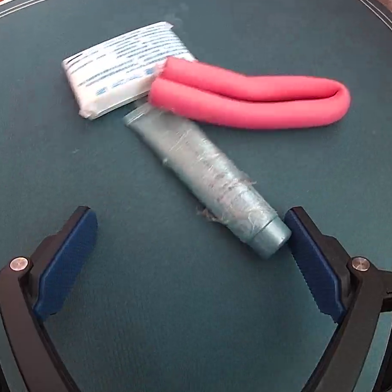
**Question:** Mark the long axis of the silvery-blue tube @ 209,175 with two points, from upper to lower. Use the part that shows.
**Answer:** 139,102 and 280,246

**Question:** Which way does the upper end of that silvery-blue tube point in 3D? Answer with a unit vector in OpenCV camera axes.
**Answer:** [-0.62, -0.70, 0.35]

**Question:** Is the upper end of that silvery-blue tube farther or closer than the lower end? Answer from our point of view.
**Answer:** Farther

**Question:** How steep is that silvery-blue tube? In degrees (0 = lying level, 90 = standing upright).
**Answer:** 7°

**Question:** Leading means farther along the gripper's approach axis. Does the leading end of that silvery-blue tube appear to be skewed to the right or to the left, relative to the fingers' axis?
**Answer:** Left

